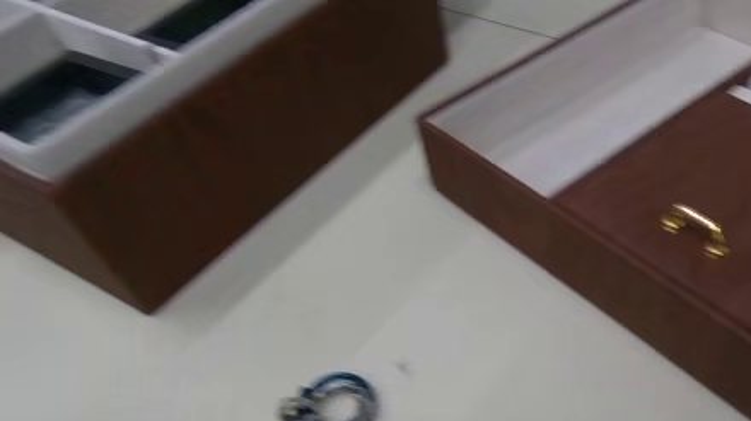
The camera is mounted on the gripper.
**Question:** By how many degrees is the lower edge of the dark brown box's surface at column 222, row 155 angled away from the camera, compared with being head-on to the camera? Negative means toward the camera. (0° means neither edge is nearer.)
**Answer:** 16

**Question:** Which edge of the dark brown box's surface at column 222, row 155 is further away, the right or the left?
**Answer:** right

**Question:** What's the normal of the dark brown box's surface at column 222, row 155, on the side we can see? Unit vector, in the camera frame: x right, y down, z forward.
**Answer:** x=0.72, y=0.28, z=-0.63

